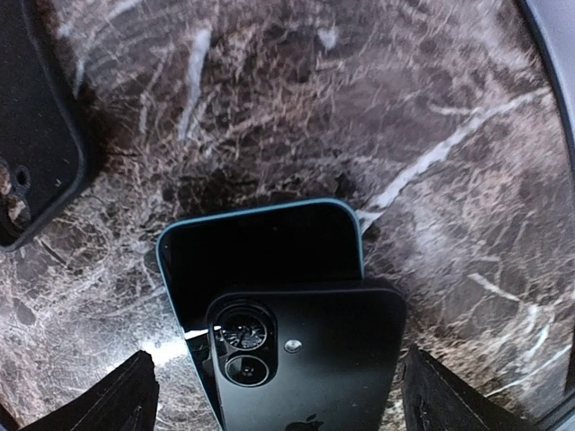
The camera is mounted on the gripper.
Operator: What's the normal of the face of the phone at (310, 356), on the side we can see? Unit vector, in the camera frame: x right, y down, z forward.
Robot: x=0.04, y=0.23, z=-0.97
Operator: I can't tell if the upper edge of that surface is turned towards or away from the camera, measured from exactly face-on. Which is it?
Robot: towards
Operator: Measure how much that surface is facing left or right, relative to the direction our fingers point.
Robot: right by 1°
